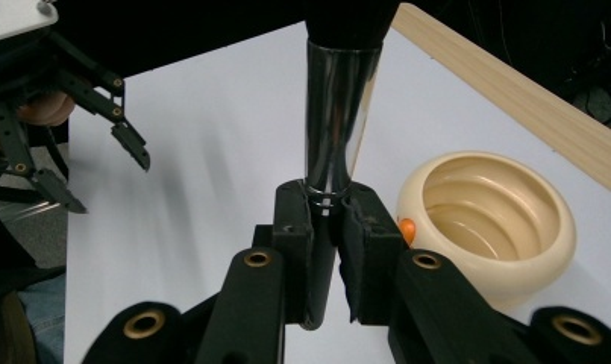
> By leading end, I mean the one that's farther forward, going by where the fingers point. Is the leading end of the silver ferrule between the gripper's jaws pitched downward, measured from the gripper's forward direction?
yes
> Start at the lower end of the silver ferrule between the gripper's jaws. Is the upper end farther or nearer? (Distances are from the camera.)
nearer
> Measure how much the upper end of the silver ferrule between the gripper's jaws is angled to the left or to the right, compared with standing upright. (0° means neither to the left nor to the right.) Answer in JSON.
{"direction": "right", "degrees": 7}
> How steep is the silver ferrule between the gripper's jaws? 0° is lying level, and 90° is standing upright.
77 degrees
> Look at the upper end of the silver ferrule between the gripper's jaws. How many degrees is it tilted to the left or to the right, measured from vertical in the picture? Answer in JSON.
{"direction": "right", "degrees": 6}
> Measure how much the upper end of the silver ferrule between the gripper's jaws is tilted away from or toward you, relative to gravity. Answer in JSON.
{"direction": "away", "degrees": 11}
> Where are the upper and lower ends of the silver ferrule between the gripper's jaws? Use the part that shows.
342,43 and 324,214
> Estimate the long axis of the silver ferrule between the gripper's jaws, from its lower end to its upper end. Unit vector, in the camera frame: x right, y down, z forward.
(0.03, -0.74, -0.67)
